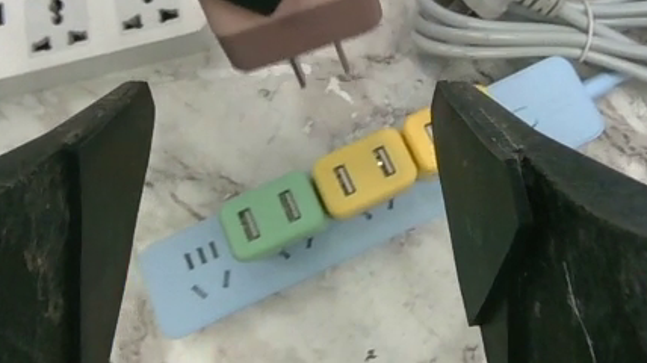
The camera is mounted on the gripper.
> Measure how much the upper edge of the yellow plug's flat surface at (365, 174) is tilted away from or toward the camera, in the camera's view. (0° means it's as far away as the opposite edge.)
6 degrees away.
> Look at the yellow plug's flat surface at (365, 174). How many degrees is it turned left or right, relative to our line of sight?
0 degrees.
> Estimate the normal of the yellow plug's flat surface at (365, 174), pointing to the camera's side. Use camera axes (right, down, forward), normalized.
[-0.07, -0.09, -0.99]
